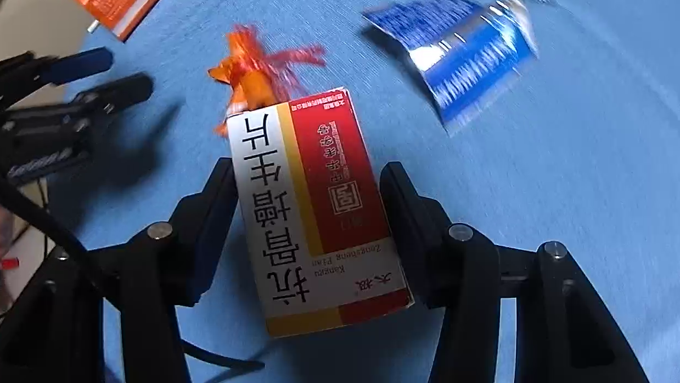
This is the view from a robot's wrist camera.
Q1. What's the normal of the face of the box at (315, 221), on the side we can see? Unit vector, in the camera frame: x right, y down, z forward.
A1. [0.03, -0.07, -1.00]

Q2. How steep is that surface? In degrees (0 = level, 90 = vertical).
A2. 18 degrees

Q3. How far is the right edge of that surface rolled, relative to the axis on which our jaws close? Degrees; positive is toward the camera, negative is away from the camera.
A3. 4

